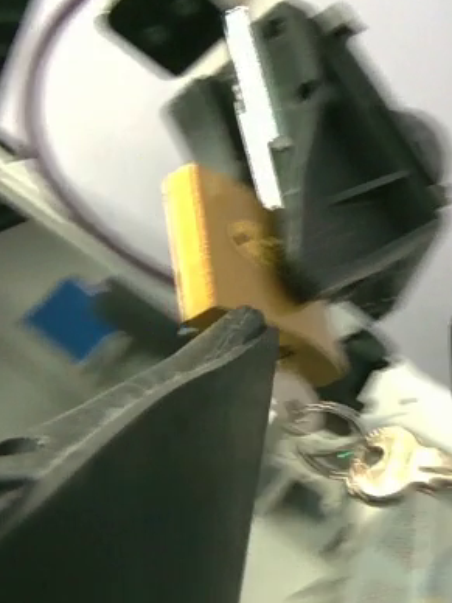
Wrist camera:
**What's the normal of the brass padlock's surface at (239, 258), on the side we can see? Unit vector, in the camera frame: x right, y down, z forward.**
[0.70, -0.45, -0.55]

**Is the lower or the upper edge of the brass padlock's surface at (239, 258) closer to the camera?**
lower

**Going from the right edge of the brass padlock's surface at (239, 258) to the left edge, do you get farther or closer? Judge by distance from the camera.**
closer

